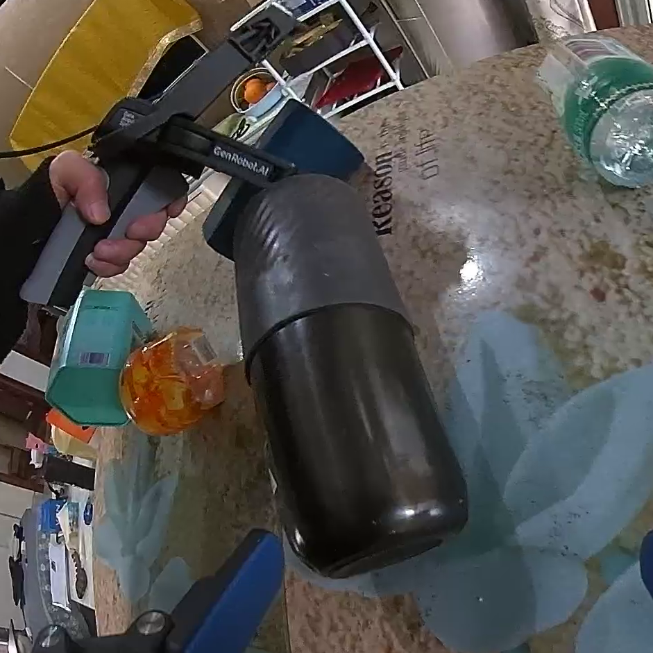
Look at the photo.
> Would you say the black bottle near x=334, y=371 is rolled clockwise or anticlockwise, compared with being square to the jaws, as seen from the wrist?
Anticlockwise
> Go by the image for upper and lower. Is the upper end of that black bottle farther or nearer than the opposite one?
Farther
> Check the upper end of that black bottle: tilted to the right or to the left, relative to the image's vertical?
To the left
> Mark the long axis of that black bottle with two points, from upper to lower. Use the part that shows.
x=294, y=176 and x=391, y=563
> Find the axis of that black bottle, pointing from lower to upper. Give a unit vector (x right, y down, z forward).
[-0.20, -0.80, 0.56]
